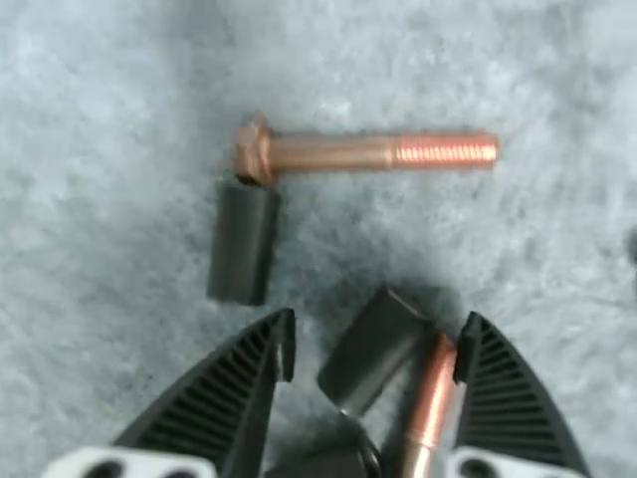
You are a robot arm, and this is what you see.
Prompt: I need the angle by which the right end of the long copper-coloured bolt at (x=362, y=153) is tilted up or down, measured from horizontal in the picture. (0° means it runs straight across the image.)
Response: Up by 2°

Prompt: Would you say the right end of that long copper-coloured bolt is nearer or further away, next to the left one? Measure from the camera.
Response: Nearer

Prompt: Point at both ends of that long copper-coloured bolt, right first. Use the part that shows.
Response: (x=497, y=149) and (x=233, y=156)

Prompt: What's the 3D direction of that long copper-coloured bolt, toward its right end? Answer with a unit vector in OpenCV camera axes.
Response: [0.97, 0.01, -0.23]

